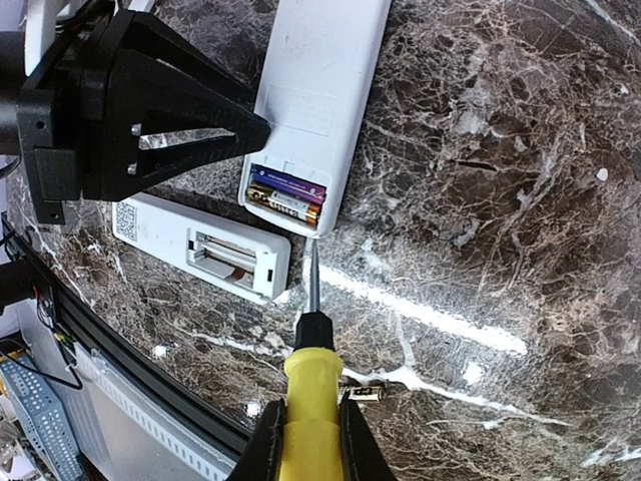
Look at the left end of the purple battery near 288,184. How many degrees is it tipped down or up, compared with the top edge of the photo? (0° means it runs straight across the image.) 19 deg up
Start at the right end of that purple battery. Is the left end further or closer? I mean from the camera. Further
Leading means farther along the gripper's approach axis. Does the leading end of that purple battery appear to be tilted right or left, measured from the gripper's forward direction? Left
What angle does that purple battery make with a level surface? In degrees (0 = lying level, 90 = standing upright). 1 deg
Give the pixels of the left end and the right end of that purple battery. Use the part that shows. 251,171 and 325,197
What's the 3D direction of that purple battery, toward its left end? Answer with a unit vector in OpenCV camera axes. (-0.88, -0.36, 0.31)
